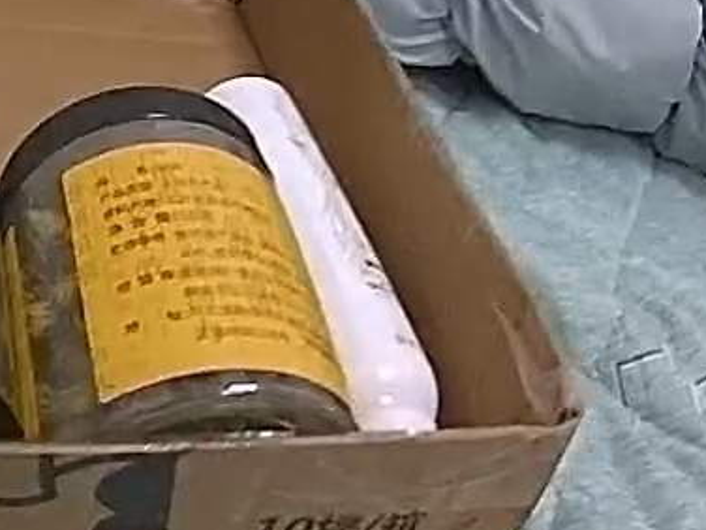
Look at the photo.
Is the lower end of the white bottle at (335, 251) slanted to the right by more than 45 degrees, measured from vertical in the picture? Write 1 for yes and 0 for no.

0

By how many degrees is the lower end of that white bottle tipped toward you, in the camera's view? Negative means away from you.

46

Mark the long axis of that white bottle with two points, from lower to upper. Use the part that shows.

(410, 440) and (249, 67)

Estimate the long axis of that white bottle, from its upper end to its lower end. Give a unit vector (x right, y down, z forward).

[0.31, 0.66, -0.68]

